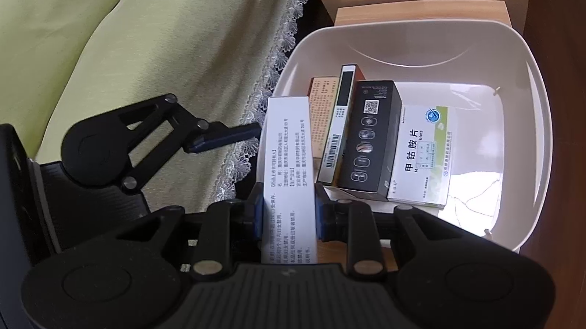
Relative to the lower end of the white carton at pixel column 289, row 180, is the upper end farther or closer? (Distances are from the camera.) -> Farther.
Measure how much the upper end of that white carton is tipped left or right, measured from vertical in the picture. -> Left by 1°.
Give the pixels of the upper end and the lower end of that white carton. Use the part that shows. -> column 287, row 96 and column 290, row 263
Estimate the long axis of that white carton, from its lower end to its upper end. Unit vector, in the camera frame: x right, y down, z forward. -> [-0.02, -0.88, 0.47]
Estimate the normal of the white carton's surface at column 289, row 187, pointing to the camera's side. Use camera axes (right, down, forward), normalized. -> [0.00, -0.47, -0.88]
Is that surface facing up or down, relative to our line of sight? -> Up.
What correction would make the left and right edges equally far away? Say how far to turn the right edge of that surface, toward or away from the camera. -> Turn it away from the camera by 1°.
